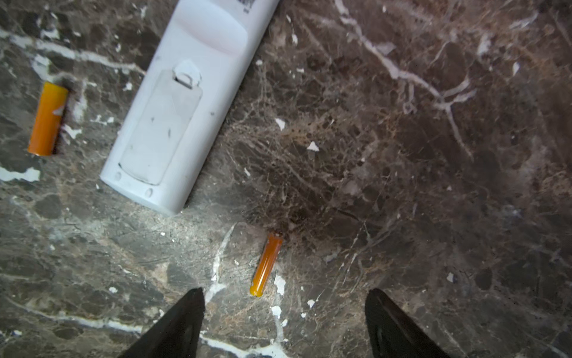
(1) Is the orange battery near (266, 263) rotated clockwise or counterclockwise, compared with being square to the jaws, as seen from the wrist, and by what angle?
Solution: Clockwise by 25°.
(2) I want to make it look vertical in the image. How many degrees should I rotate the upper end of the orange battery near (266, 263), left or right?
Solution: Turn it left by 22°.
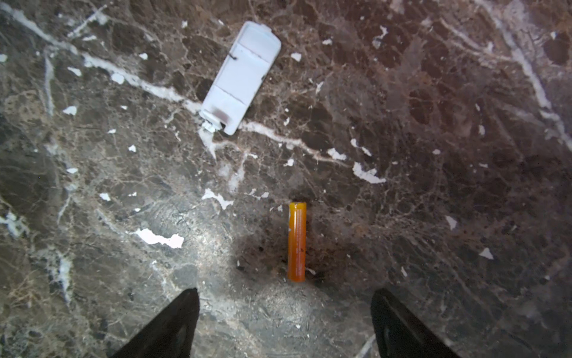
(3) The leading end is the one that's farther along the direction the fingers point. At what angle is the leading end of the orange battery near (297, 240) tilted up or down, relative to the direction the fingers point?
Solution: Up by 63°.
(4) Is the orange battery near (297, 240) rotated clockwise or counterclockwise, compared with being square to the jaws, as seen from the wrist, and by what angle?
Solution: Clockwise by 4°.
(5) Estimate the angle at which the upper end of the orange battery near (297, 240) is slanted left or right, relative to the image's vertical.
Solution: Right by 3°.
